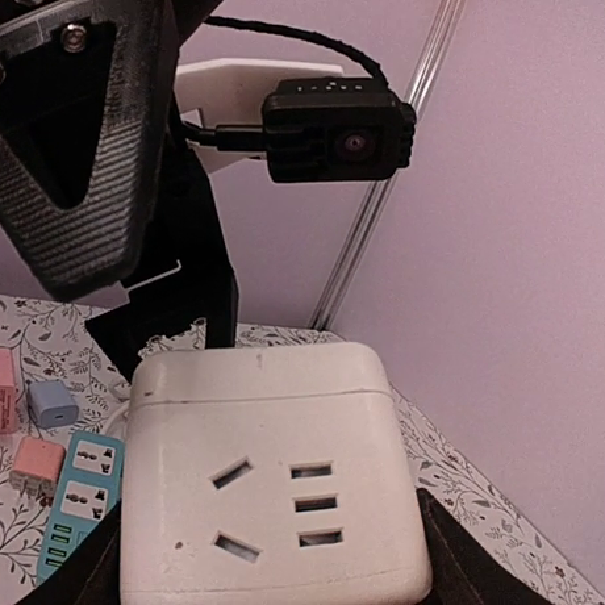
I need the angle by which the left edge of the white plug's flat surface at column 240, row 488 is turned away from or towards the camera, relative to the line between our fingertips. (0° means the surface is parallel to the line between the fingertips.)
3° towards

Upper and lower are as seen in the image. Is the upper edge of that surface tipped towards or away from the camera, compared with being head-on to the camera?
away

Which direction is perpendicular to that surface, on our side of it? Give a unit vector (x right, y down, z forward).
(0.09, -0.66, -0.75)

